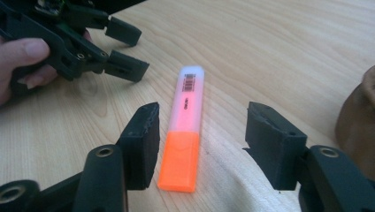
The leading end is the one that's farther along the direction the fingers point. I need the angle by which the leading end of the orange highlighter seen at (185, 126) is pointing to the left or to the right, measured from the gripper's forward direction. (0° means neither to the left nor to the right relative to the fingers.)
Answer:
8° to the right.
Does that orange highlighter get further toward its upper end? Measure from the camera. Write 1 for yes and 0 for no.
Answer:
1
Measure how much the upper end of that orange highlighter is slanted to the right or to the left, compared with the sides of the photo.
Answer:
8° to the right.
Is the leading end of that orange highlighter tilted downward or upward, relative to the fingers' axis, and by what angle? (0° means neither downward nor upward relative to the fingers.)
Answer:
34° upward.
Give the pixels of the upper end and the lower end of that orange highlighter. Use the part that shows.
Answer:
(193, 65) and (175, 191)
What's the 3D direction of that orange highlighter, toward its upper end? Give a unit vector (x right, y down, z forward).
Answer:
(0.11, -0.78, 0.61)
